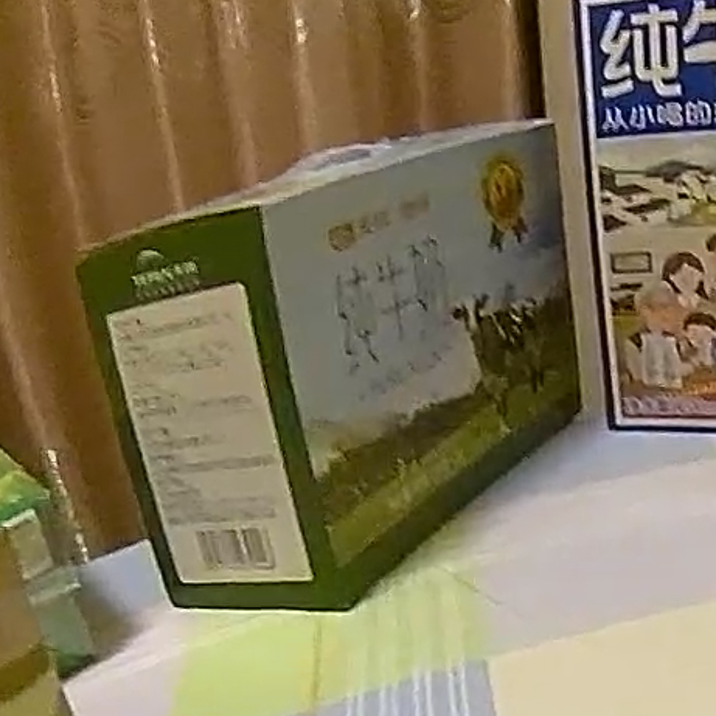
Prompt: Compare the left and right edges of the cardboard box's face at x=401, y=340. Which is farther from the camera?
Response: right

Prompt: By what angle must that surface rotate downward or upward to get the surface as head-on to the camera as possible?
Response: turn it down by 5°

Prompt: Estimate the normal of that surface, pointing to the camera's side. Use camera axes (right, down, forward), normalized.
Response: x=0.80, y=-0.05, z=-0.60

